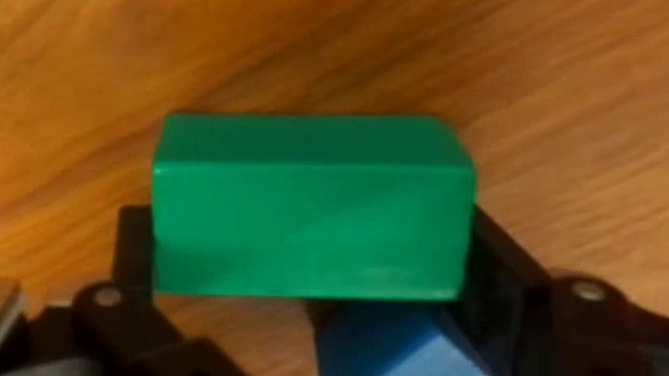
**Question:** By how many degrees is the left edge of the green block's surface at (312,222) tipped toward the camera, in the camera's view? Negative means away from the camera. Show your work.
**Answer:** Normal (right, down, forward): [0.10, 0.36, -0.93]
Result: 5

